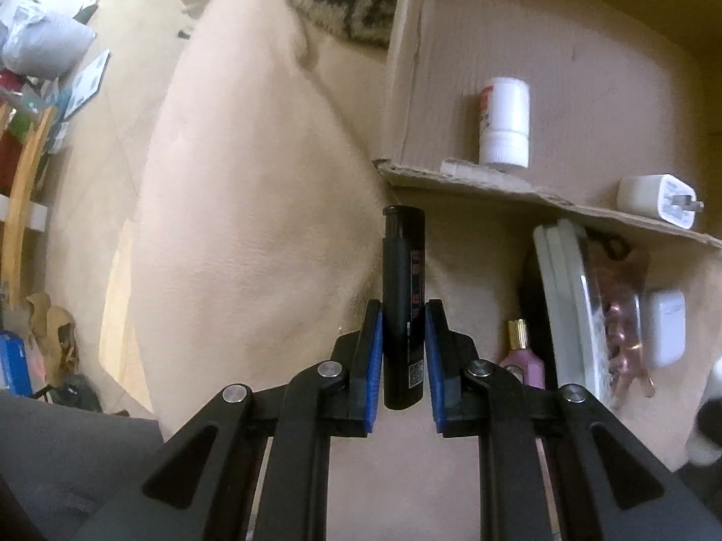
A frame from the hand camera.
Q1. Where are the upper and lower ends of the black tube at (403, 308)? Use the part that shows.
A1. (405, 205) and (402, 410)

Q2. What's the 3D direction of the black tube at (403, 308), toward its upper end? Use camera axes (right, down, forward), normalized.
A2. x=0.02, y=-1.00, z=0.01

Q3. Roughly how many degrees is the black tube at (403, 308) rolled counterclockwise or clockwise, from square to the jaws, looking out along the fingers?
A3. 1 degree CW.

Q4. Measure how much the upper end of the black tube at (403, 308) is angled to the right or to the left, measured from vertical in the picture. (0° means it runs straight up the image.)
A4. 1 degree right.

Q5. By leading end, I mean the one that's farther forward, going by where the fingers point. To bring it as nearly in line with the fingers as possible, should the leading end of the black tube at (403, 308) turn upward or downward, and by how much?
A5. Turn it 66 degrees down.

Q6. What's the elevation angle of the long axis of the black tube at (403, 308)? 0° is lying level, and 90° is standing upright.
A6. 2 degrees.

